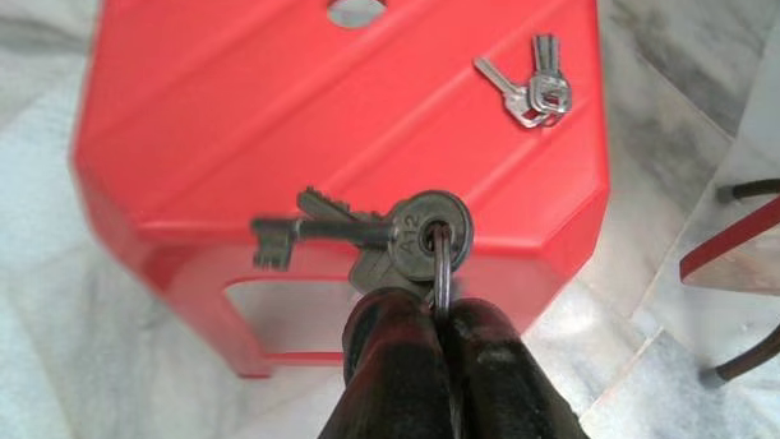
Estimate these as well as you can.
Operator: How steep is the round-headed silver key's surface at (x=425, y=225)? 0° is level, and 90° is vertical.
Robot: 20 degrees
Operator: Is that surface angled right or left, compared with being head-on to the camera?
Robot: left
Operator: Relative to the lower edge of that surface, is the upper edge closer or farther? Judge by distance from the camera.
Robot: farther
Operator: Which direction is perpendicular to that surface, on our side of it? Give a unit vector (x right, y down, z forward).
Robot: x=-0.30, y=-0.43, z=-0.85
